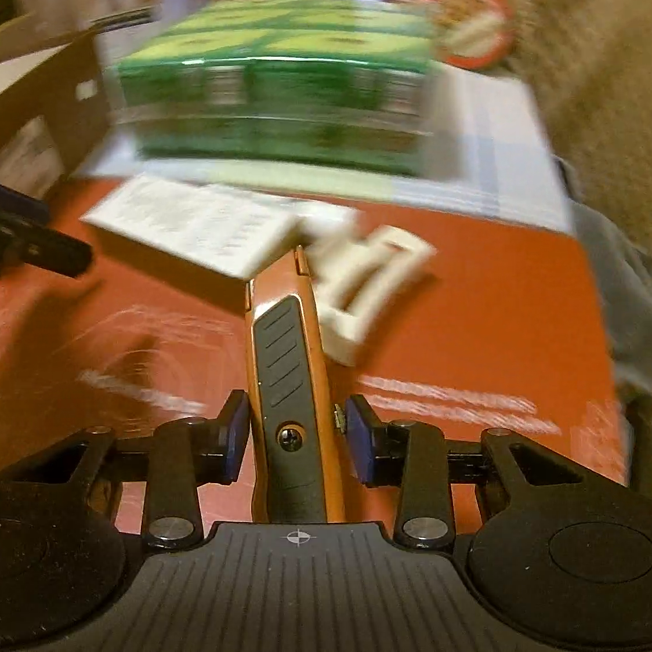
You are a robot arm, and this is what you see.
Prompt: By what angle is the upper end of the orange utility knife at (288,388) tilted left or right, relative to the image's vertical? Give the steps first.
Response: Ends: upper (273,249); lower (305,525)
Result: 7 deg left

